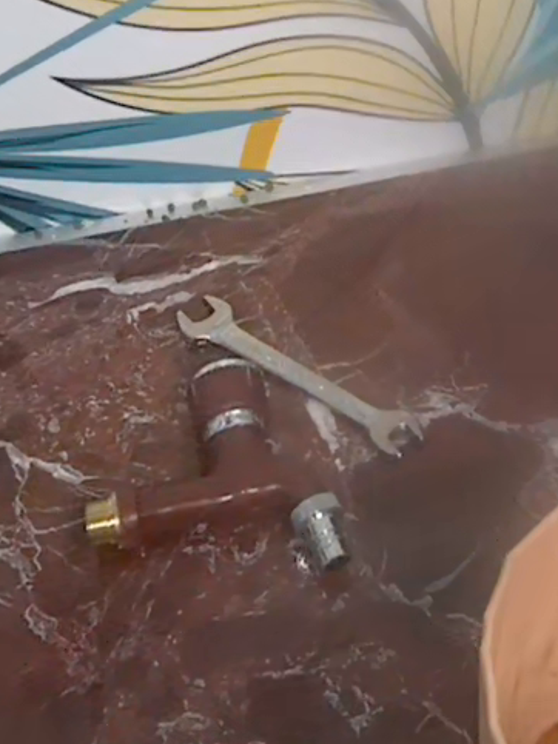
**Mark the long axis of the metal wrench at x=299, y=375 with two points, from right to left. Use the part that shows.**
x=414, y=445 and x=183, y=306

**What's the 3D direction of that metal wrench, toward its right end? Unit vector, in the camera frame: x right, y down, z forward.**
[0.80, 0.45, -0.40]

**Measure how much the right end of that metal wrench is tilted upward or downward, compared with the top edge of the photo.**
31 degrees down.

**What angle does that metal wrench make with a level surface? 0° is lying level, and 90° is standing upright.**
1 degree.

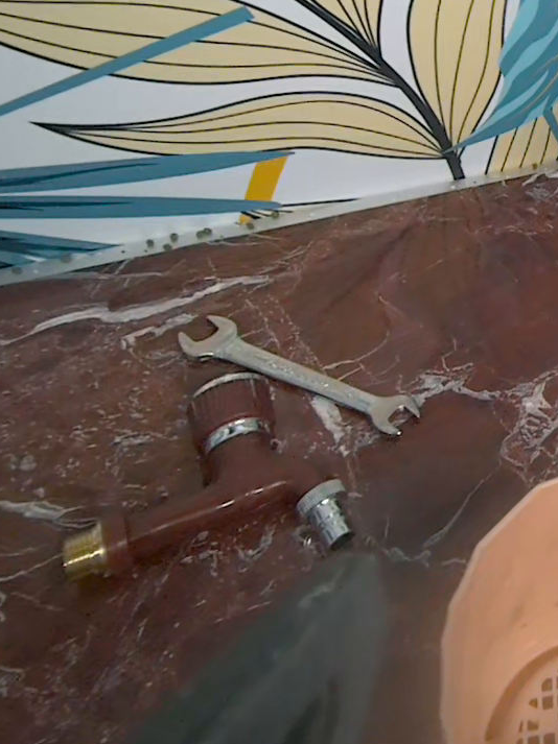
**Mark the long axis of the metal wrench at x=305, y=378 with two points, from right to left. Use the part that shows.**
x=414, y=424 and x=183, y=327

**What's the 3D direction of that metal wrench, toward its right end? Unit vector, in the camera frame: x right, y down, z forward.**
[0.82, 0.41, -0.40]

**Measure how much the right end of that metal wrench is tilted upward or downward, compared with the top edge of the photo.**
23 degrees down.

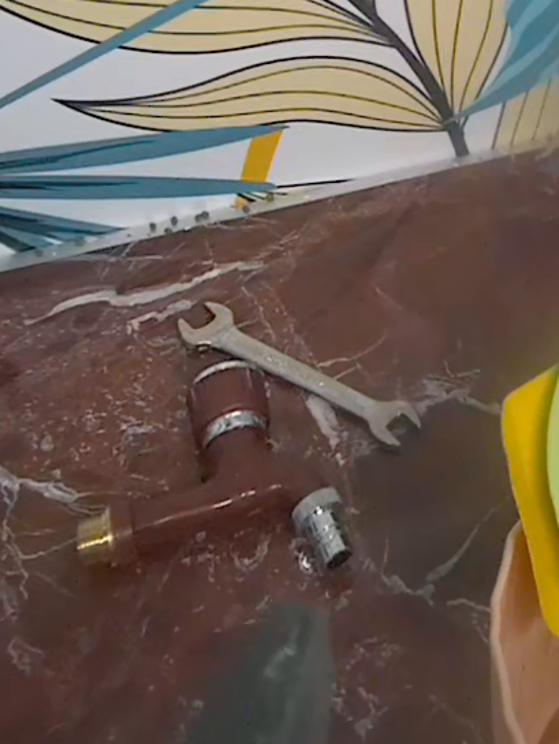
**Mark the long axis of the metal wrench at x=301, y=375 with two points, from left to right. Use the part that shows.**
x=185, y=315 and x=415, y=434

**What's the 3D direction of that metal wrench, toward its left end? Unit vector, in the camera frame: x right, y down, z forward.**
[-0.81, -0.41, 0.42]

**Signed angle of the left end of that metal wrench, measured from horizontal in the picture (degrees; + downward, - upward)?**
-27

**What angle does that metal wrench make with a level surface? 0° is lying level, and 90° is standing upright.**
1 degree.

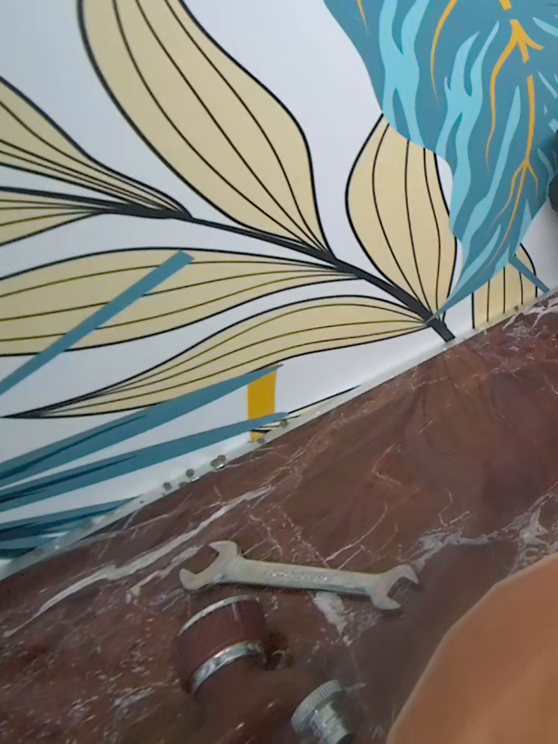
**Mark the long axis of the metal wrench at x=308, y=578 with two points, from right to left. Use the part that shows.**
x=415, y=593 and x=184, y=562

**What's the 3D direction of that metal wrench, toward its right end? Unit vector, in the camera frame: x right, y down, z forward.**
[0.76, 0.14, -0.64]

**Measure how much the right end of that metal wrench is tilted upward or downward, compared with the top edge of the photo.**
8 degrees down.

